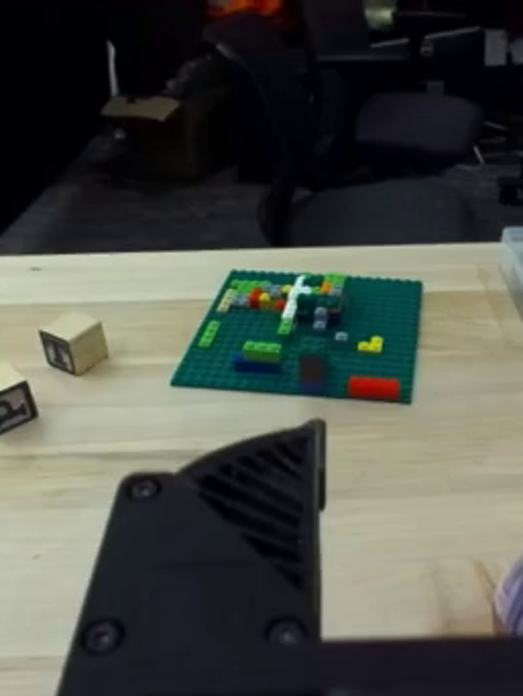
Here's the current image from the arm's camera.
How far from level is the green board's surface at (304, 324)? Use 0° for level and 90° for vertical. 0°.
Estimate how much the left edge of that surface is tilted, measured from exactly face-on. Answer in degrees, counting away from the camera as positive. 3
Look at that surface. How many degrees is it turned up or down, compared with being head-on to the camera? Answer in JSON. {"direction": "up", "degrees": 58}
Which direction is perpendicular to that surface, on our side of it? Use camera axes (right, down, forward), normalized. (-0.06, -0.83, -0.55)
